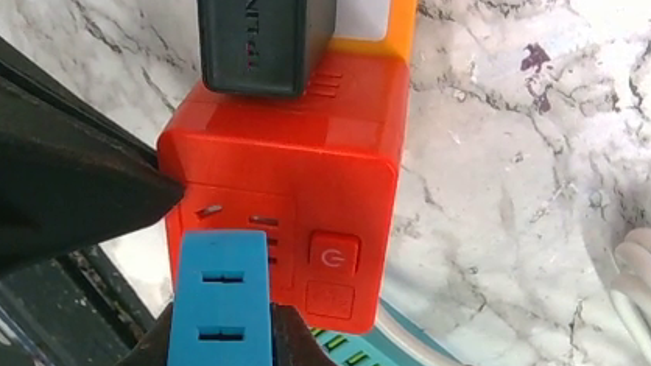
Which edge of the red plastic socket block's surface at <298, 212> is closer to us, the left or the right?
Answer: right
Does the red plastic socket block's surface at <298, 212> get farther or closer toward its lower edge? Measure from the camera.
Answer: farther
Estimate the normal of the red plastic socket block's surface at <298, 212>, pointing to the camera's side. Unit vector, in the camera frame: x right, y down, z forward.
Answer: (-0.15, 0.51, -0.85)
